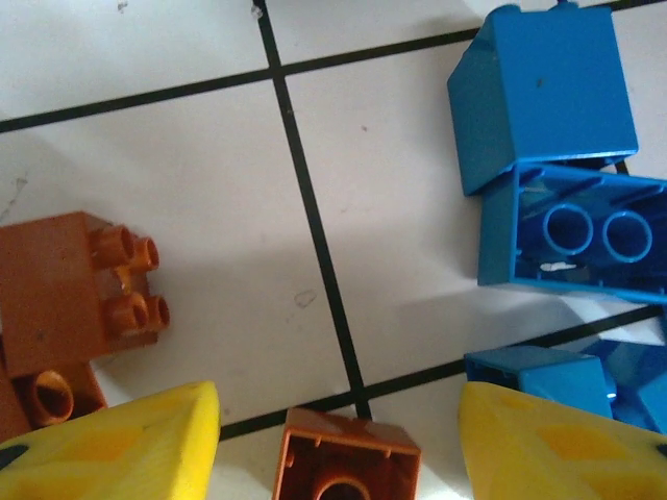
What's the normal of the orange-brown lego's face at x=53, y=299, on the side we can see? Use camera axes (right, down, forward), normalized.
x=0.08, y=-0.14, z=-0.99
